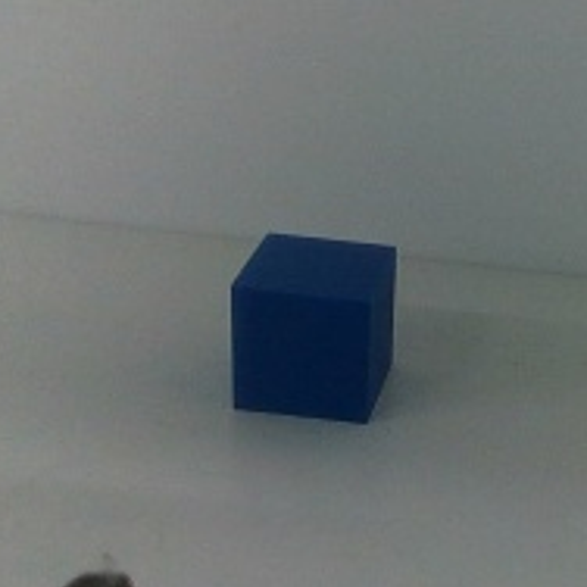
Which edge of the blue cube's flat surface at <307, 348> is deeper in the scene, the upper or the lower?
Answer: The lower edge
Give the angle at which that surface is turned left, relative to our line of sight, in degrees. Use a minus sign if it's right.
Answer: 11
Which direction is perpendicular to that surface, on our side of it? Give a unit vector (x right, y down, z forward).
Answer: (-0.18, 0.46, -0.87)
